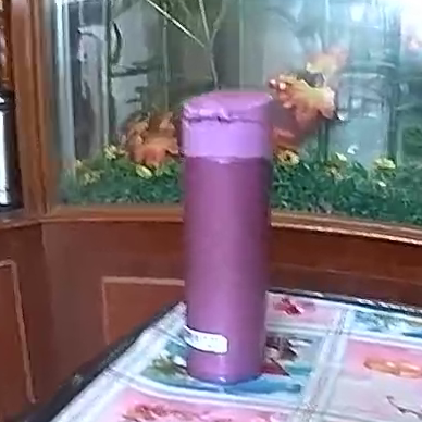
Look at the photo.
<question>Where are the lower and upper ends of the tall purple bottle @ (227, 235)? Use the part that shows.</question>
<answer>(226, 383) and (226, 90)</answer>
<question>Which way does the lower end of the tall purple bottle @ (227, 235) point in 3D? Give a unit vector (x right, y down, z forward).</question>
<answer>x=0.01, y=0.99, z=0.15</answer>
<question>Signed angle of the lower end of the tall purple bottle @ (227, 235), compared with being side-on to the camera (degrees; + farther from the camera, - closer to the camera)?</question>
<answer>12</answer>
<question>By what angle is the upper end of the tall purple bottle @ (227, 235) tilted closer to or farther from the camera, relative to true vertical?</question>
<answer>0°</answer>
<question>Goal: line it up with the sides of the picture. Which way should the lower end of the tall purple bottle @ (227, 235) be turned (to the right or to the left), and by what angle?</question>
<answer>0°</answer>
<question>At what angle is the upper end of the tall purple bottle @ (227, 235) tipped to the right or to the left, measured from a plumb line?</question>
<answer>2° left</answer>
